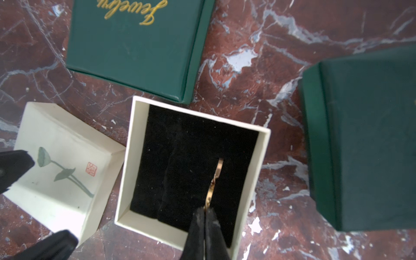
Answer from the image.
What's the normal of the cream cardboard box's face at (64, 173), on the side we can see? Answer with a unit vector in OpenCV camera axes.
(-0.13, 0.07, -0.99)
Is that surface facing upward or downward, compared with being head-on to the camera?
Downward
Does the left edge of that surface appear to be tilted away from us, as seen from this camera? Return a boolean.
True
